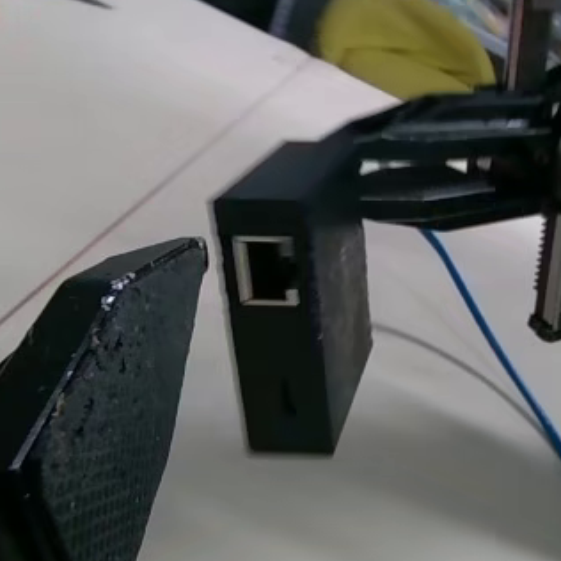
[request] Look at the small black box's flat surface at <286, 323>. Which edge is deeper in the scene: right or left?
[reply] Left
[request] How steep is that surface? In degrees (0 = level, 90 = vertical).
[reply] 84 degrees
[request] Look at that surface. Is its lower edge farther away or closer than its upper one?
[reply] Farther away
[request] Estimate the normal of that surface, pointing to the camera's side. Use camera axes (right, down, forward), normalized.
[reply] (-0.21, 0.44, -0.87)
